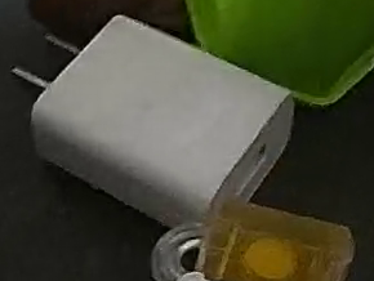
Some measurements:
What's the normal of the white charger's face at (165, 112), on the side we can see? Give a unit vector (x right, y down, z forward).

[-0.08, -0.53, -0.84]

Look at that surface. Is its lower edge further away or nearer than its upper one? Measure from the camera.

Nearer

